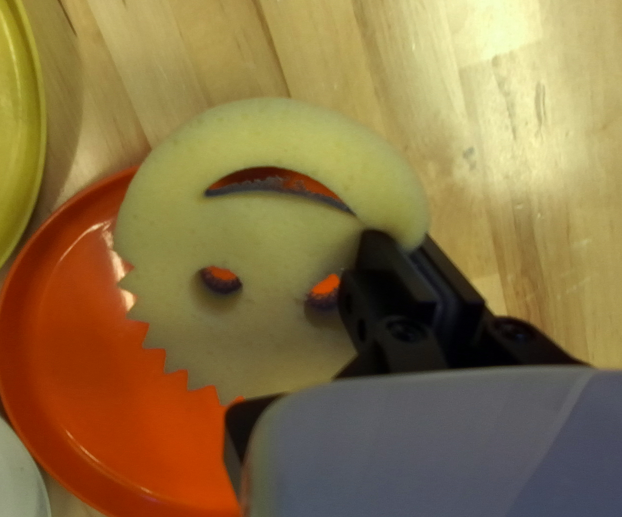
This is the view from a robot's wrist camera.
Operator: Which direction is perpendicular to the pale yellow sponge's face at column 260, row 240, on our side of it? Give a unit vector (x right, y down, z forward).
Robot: [0.07, 0.45, -0.89]
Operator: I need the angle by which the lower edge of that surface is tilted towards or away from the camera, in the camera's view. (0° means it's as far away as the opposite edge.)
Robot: away by 25°
